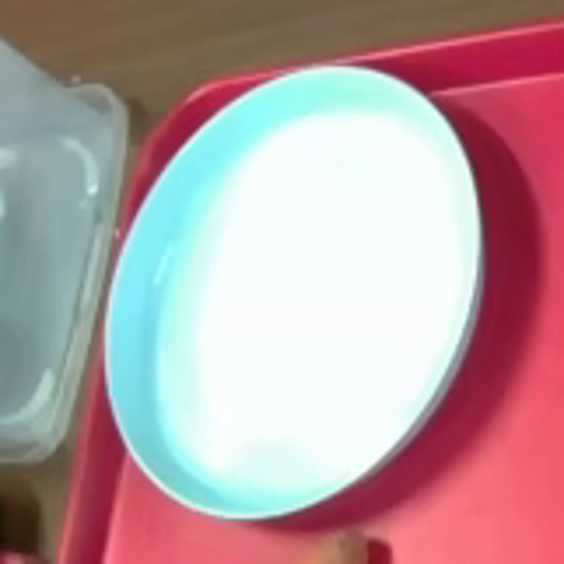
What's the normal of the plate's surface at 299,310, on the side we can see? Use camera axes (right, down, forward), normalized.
[-0.61, -0.33, -0.72]
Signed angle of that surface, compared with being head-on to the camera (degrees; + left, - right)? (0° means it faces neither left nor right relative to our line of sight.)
39
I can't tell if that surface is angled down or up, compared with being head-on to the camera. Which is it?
Up
